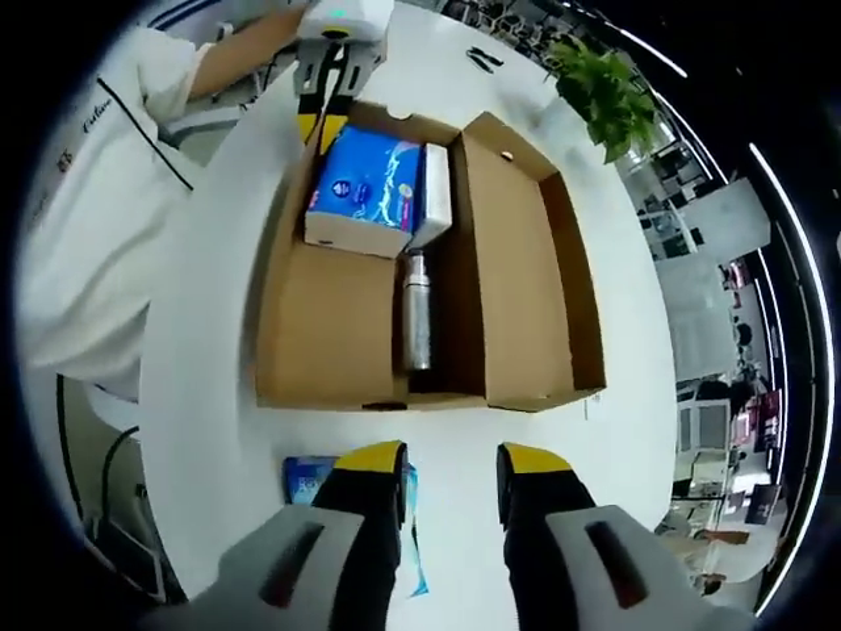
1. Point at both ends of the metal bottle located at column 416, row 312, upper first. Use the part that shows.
column 415, row 253 and column 418, row 371
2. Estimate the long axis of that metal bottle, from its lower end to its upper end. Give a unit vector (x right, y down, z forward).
x=-0.03, y=-0.94, z=0.33
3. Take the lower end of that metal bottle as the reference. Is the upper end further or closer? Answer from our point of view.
Further
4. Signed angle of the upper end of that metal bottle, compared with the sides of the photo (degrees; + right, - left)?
-1
